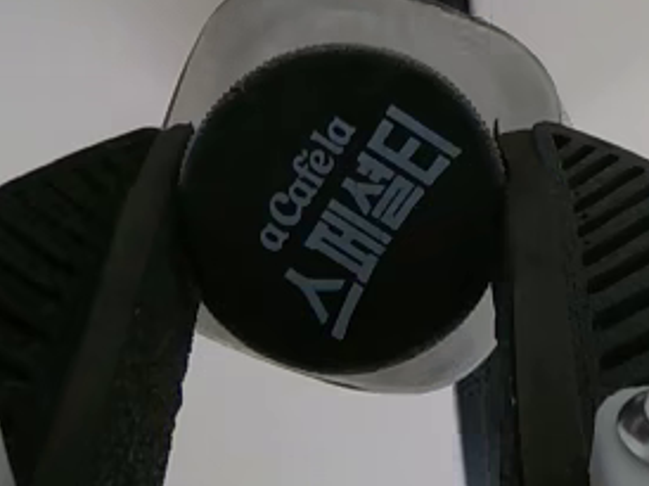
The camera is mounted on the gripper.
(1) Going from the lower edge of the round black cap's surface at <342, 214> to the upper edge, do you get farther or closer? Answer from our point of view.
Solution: closer
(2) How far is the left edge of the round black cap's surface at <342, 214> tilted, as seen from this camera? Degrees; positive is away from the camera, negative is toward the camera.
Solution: 6
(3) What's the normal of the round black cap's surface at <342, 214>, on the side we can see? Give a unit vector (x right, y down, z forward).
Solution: (-0.13, 0.27, -0.95)
